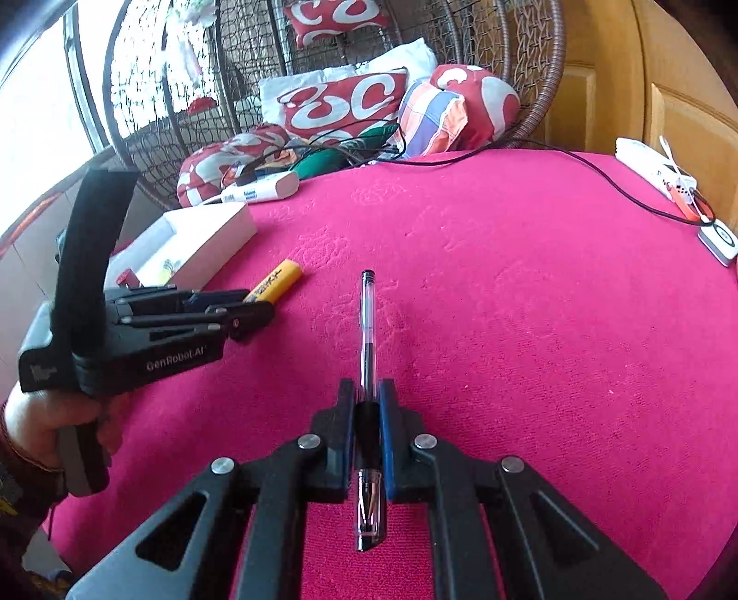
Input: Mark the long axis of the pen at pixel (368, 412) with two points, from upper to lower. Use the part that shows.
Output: (367, 270) and (369, 551)
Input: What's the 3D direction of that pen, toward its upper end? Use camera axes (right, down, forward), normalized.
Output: [-0.01, -0.72, 0.69]
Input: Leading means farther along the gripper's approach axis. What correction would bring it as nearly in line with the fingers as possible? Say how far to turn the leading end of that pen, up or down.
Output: turn it down by 34°
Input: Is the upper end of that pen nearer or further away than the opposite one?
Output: further away
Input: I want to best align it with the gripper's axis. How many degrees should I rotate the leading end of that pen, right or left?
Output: 0°
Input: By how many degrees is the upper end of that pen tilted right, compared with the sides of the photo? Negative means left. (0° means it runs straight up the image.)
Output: -1
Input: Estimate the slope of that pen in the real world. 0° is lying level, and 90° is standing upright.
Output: 0°
